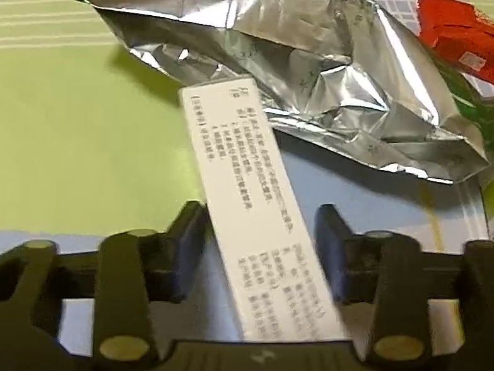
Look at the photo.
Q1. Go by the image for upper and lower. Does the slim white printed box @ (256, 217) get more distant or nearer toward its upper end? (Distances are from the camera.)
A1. More distant

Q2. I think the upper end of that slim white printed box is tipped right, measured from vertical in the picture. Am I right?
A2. Nope

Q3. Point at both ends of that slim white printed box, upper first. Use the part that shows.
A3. (214, 78) and (300, 354)

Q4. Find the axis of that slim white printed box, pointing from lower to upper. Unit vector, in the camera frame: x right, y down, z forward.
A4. (-0.27, -0.89, 0.37)

